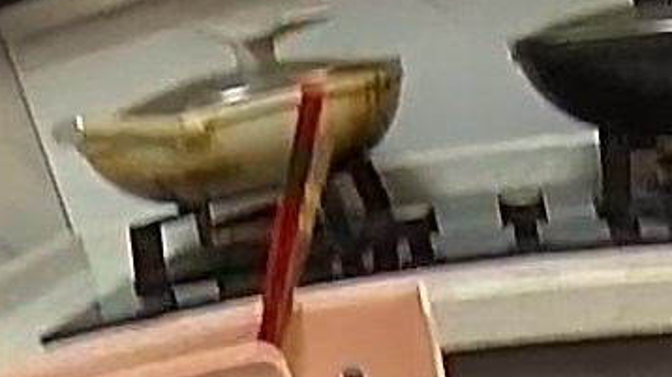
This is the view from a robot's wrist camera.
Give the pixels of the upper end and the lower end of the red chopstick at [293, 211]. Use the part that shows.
[317, 79] and [269, 345]
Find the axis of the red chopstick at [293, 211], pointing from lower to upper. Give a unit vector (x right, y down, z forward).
[0.19, -0.96, -0.22]
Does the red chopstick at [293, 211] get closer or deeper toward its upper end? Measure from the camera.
closer
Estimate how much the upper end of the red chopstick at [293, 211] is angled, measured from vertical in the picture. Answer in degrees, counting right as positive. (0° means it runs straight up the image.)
10
